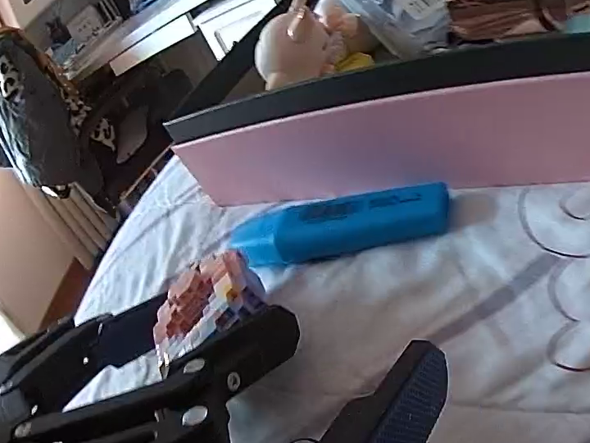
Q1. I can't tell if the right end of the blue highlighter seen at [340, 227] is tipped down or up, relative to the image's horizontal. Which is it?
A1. Up.

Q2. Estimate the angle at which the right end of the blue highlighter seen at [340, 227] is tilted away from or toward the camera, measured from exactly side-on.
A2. 27 degrees toward the camera.

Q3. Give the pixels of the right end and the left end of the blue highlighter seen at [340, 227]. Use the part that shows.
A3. [450, 205] and [231, 250]

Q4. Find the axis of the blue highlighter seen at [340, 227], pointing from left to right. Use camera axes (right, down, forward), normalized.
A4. (0.85, -0.17, -0.50)

